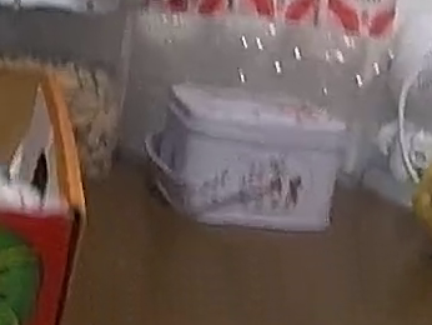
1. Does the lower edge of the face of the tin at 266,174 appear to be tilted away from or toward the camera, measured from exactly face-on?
Away from the camera.
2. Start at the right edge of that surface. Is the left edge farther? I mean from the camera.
Nope.
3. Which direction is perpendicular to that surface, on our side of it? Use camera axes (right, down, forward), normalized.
(0.33, 0.25, -0.91)
